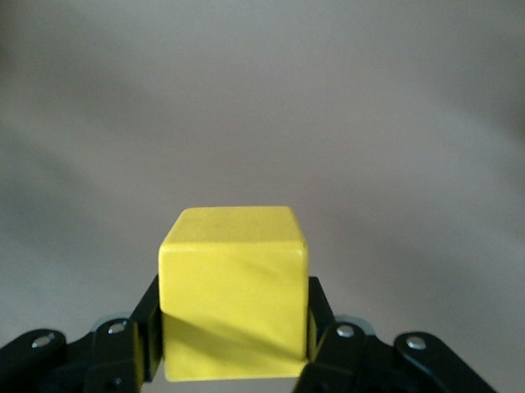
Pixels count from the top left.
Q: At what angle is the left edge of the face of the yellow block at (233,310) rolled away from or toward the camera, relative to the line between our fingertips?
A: 0 degrees
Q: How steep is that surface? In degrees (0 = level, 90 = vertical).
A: 14 degrees
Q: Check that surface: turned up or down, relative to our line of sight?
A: down
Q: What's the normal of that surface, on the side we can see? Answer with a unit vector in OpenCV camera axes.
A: x=0.00, y=0.17, z=-0.99
